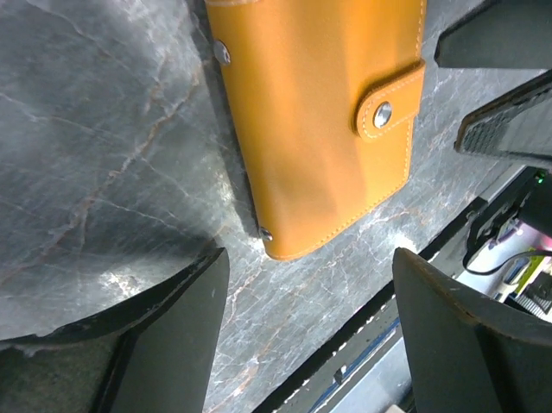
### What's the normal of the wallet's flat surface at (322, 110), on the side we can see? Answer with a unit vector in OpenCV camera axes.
[0.56, 0.51, -0.65]

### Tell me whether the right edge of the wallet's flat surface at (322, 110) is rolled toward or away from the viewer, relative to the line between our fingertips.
Away from the viewer

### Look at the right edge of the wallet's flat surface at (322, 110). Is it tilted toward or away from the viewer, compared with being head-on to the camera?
Away from the viewer

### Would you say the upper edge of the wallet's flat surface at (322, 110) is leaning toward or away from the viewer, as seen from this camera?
Toward the viewer

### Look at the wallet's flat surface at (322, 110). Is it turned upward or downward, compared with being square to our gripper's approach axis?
Upward

